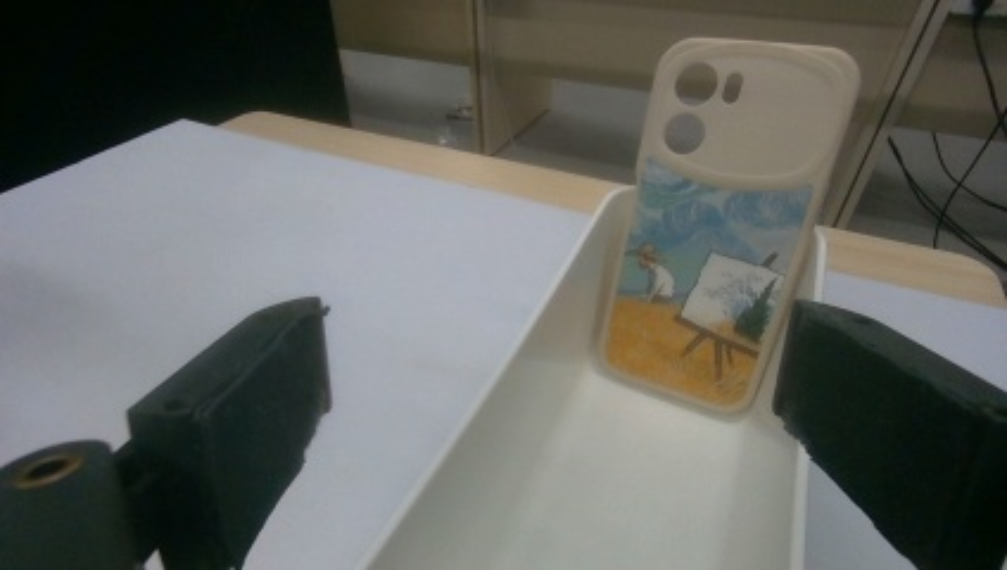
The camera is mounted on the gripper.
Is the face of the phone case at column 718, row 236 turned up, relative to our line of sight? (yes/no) no
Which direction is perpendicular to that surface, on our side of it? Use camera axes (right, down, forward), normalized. [-0.47, 0.25, -0.85]
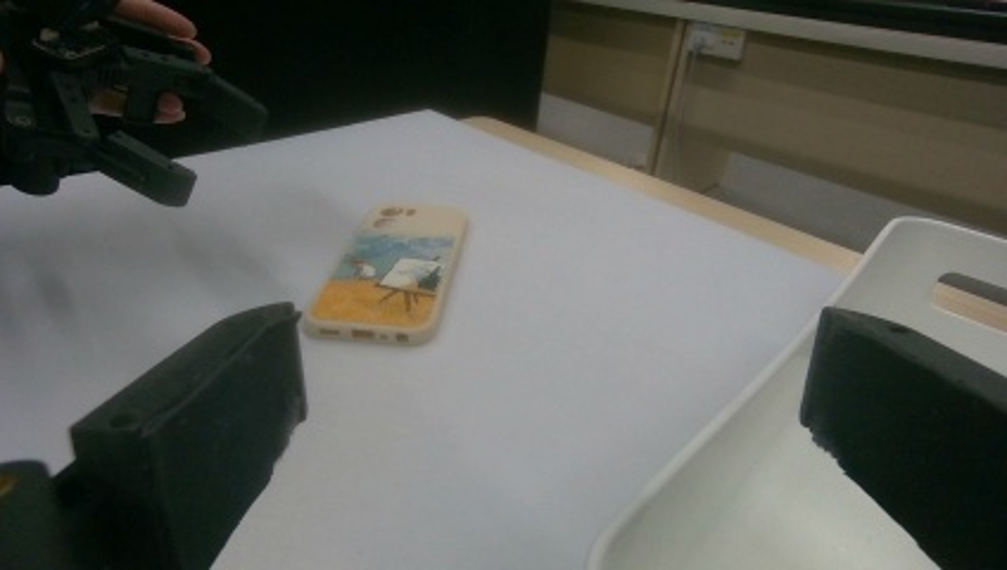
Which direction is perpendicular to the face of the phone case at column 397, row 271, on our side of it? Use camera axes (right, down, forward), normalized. [0.06, -0.83, -0.55]
